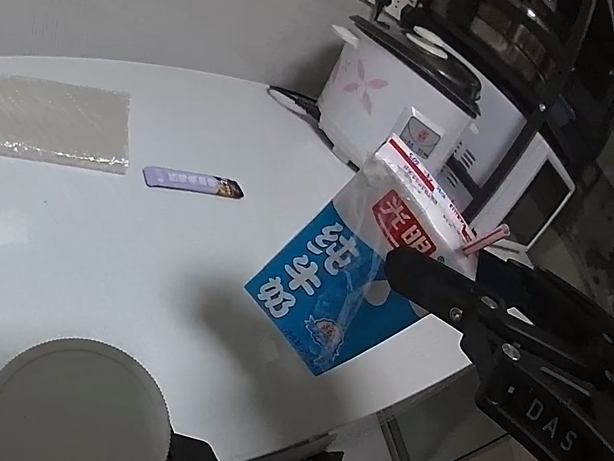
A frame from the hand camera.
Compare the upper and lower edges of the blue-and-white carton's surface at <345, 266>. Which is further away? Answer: the lower edge
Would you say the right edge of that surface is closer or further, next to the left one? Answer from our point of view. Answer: closer
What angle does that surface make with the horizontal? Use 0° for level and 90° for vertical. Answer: 88 degrees
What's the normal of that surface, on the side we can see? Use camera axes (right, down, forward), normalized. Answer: (-0.35, 0.42, -0.84)
